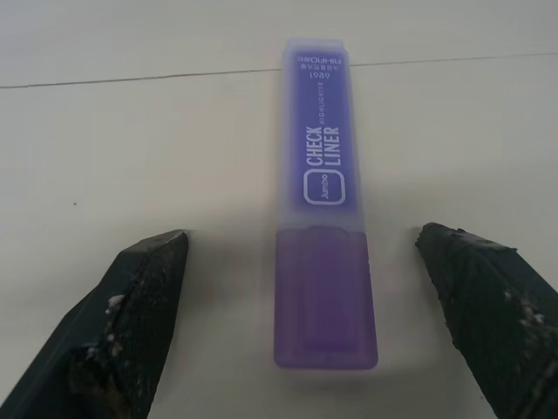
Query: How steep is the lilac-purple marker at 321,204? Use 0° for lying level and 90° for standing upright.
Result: 1 degree
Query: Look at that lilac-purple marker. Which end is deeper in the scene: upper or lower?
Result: upper
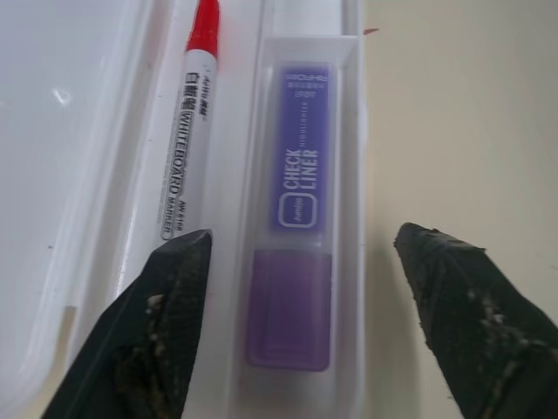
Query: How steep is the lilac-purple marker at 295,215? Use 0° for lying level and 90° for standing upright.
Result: 1 degree
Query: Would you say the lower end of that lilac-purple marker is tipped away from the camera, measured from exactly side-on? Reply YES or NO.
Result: NO
